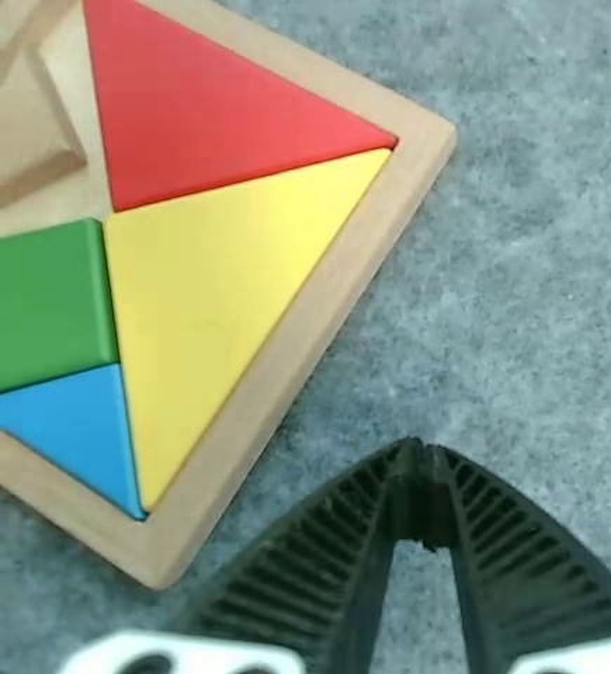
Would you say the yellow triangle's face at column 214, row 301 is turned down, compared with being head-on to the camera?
no
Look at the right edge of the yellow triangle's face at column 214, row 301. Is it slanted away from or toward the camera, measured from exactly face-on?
toward the camera
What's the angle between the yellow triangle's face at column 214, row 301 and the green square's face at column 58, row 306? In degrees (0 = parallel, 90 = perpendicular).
0°
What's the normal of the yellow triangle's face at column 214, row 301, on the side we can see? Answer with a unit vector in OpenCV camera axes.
x=-0.26, y=-0.23, z=-0.94
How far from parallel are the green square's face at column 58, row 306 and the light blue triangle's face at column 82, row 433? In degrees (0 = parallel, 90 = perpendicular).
1°
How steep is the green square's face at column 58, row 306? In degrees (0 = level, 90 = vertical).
1°
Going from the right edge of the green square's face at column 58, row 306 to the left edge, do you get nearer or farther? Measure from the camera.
farther
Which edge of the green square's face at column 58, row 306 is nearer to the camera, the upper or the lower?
the lower edge
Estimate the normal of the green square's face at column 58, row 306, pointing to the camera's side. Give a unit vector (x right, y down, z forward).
x=-0.26, y=-0.23, z=-0.94
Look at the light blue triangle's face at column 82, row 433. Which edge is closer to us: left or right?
the right edge
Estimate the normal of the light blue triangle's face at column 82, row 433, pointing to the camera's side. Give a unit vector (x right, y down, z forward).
x=-0.27, y=-0.21, z=-0.94
